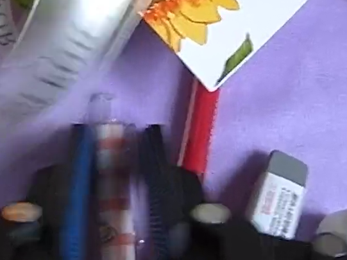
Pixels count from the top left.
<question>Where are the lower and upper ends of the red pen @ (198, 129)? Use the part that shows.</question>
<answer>(190, 178) and (205, 81)</answer>
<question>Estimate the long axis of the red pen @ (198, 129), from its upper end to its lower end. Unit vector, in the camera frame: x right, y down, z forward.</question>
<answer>(-0.17, 0.94, -0.29)</answer>
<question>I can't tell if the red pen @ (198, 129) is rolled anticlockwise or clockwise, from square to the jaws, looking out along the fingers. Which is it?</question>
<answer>clockwise</answer>
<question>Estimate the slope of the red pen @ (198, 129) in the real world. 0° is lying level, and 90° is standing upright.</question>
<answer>2°</answer>
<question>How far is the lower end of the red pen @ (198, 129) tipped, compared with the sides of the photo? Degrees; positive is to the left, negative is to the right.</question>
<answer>9</answer>
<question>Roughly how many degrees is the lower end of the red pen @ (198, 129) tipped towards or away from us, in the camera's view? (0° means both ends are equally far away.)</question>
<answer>towards by 18°</answer>
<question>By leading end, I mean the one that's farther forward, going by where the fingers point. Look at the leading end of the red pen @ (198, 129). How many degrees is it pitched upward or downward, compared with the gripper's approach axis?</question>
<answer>up by 46°</answer>
